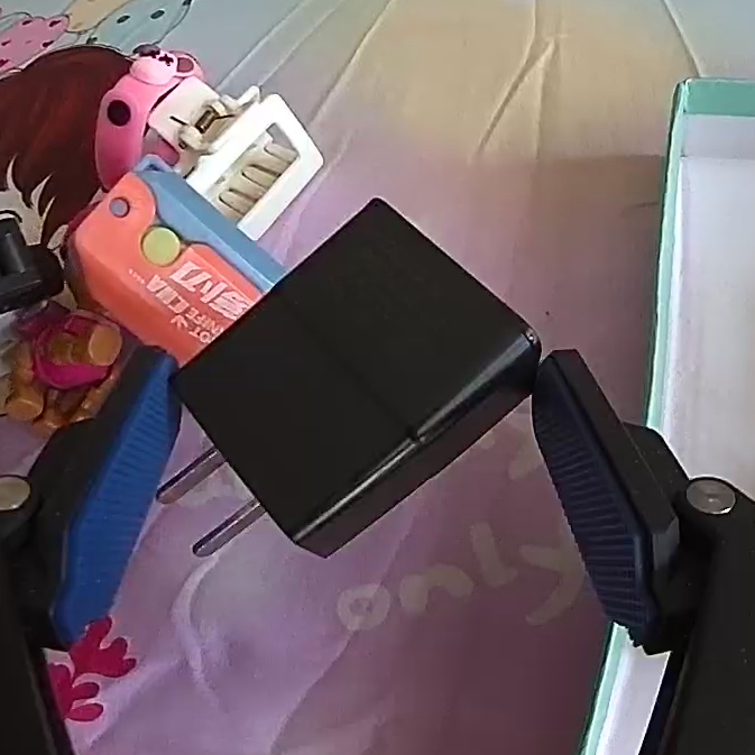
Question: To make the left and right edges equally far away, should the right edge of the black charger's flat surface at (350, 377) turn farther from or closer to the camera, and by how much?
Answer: Turn it 14° farther from the camera.

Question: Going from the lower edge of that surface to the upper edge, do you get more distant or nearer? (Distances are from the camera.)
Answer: More distant.

